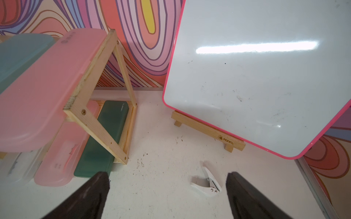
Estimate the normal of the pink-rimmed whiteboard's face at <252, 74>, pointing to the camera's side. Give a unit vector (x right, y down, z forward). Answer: x=-0.34, y=0.33, z=-0.88
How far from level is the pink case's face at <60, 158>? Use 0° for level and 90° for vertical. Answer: 3 degrees
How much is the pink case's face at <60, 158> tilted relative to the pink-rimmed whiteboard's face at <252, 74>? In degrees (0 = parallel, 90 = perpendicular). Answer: 57 degrees
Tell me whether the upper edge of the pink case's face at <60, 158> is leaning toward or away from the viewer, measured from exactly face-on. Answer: Away
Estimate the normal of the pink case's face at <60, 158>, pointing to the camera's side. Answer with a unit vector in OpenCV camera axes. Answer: x=0.01, y=-0.55, z=-0.83
